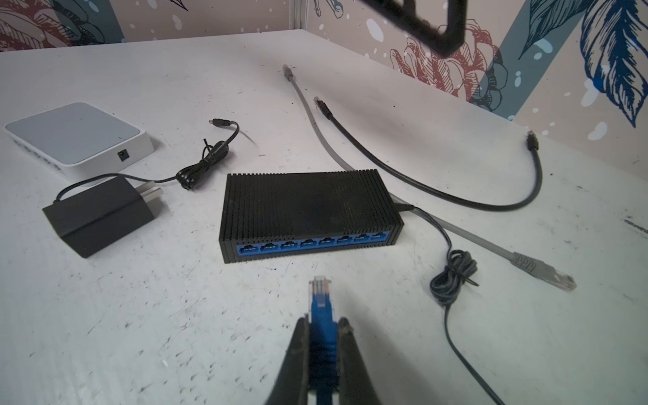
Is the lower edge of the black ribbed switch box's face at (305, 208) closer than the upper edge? yes
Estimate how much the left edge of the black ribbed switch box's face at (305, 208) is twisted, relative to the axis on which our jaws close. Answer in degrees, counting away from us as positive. -6
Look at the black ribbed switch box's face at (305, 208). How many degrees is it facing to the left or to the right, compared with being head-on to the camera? right by 5 degrees
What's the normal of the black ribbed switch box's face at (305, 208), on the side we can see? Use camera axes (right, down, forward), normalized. (0.12, -0.68, -0.72)
